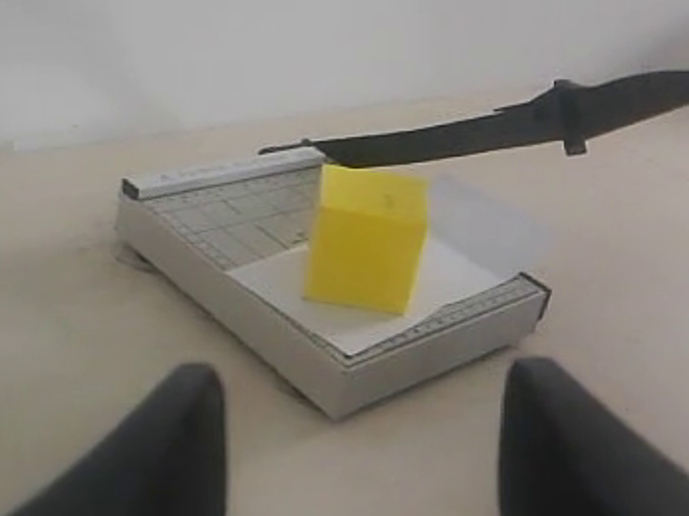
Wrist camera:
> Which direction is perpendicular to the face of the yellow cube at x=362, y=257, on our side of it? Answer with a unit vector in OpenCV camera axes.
[-0.01, 0.51, -0.86]
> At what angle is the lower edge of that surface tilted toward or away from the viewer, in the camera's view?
31° away
